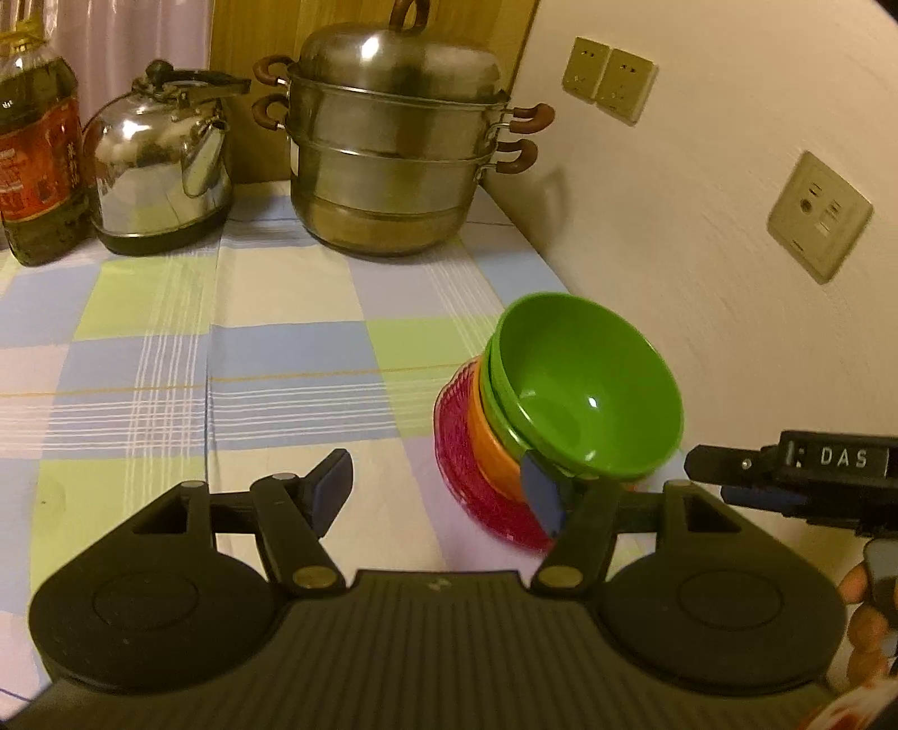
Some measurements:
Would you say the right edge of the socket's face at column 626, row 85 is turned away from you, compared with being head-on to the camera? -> no
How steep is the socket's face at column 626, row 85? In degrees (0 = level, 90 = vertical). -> 89 degrees
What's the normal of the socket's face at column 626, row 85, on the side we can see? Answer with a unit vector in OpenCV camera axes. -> (-0.91, 0.11, -0.39)
